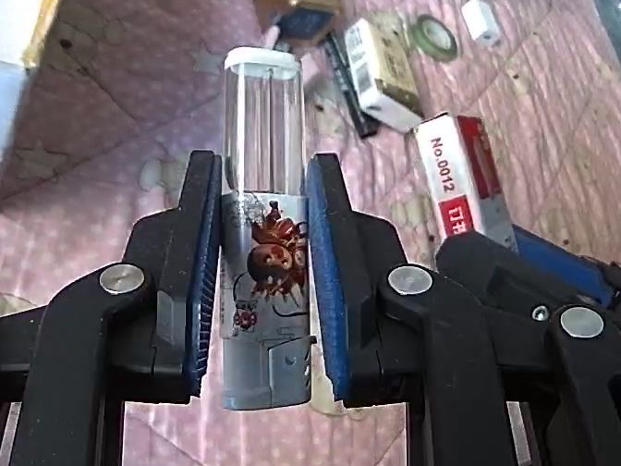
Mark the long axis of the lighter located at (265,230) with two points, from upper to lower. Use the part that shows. (268,47) and (261,410)
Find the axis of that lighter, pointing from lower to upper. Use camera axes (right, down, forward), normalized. [-0.01, -0.98, 0.21]
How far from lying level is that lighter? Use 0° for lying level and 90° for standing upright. 9 degrees
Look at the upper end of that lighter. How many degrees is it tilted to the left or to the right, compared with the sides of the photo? right by 1 degree
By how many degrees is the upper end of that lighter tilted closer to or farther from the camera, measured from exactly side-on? farther by 14 degrees
